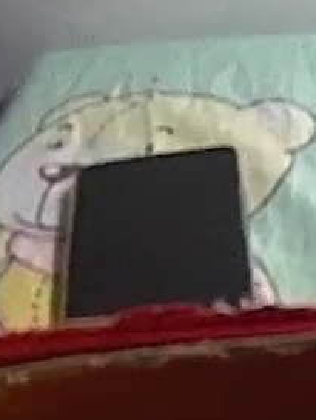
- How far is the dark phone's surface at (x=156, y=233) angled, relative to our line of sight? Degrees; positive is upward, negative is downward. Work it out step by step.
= Normal (right, down, forward): (-0.09, -0.83, -0.55)
Result: 55
